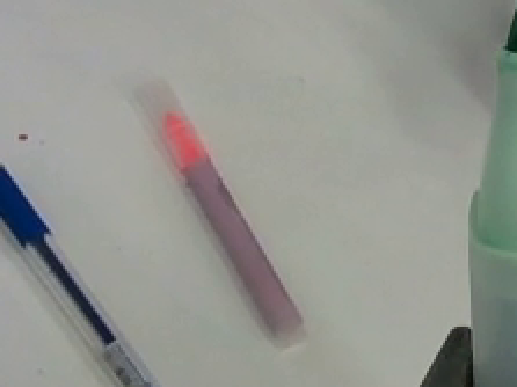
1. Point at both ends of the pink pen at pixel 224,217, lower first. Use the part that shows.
296,342 and 149,85
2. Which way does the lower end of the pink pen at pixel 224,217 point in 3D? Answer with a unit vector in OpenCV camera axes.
[0.45, 0.80, -0.39]
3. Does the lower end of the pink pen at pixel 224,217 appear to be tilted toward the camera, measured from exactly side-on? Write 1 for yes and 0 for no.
1
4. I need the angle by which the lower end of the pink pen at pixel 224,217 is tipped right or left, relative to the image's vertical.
30 deg right
